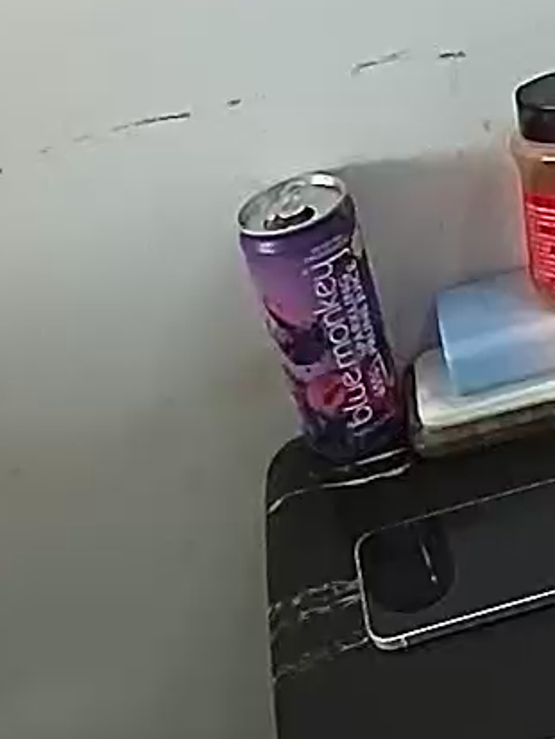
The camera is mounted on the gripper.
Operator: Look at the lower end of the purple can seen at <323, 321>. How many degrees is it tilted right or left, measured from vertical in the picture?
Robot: 16° right
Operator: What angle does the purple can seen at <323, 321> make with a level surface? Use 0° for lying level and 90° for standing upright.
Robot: 87°
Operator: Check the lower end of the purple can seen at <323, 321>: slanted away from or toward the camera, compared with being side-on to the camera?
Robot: away from the camera
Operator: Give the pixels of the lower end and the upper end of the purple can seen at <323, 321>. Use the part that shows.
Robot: <365, 463> and <284, 180>
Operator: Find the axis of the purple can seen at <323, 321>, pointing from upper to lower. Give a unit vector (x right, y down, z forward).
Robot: [0.29, 0.80, 0.52]
